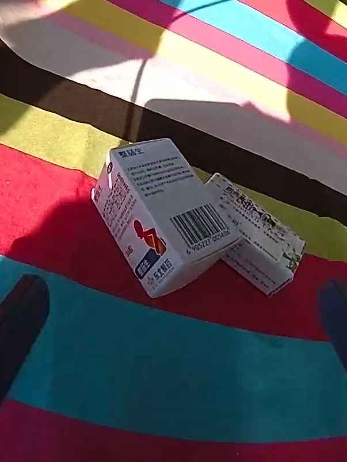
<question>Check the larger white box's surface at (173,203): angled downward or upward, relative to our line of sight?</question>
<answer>Upward.</answer>
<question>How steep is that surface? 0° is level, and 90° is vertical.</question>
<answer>1 deg.</answer>
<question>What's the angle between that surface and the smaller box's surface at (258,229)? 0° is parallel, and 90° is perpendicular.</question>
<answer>1 deg.</answer>
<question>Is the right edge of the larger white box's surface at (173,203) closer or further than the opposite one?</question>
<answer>Further.</answer>
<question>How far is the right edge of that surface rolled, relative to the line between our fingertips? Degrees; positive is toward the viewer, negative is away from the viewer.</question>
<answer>-23</answer>
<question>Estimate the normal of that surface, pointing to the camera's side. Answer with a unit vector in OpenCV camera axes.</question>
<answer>x=0.38, y=-0.50, z=-0.77</answer>
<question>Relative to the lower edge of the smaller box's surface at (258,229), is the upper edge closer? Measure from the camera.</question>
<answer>No.</answer>
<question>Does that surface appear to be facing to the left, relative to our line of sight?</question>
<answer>No.</answer>
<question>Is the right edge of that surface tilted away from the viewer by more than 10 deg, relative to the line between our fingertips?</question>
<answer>Yes.</answer>
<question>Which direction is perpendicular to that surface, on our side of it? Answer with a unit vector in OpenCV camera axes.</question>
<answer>x=0.37, y=-0.51, z=-0.78</answer>
